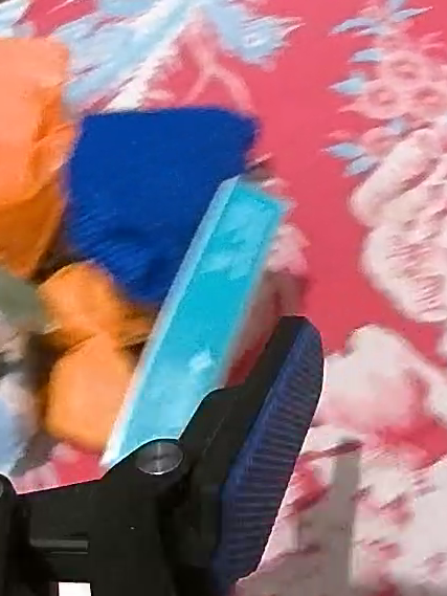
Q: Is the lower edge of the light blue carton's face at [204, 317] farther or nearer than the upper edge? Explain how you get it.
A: Normal (right, down, forward): [0.07, -0.38, -0.92]
Result: nearer
